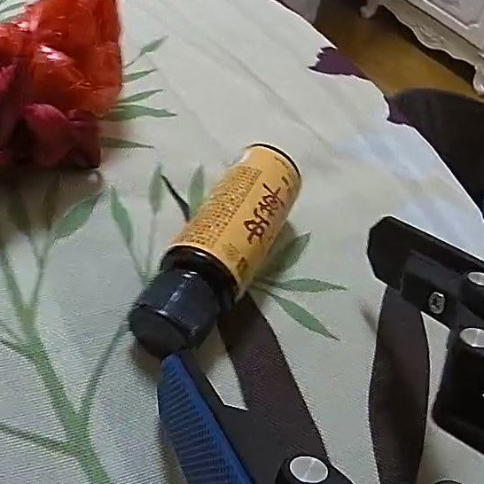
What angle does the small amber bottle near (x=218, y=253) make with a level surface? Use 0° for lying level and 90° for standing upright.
9 degrees

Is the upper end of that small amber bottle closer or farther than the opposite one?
Farther

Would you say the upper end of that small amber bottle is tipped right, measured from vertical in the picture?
Yes

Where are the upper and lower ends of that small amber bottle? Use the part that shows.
(x=279, y=149) and (x=151, y=353)

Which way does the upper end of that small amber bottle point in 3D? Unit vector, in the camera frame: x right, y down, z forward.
x=0.43, y=-0.70, z=0.57

